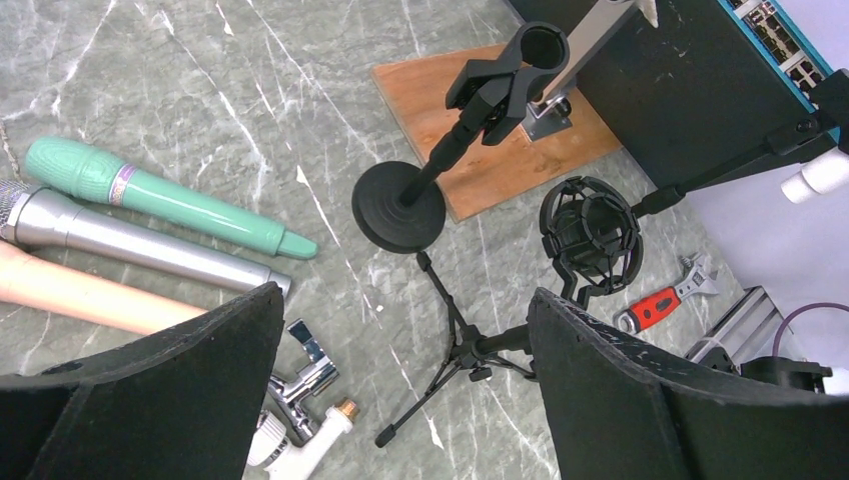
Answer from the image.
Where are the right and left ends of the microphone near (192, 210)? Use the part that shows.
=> (316, 252) and (27, 153)
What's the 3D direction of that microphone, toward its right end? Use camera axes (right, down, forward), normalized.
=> (0.87, 0.34, 0.36)
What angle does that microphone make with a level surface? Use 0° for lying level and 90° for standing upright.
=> 4°.
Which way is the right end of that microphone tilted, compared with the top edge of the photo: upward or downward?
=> Down.
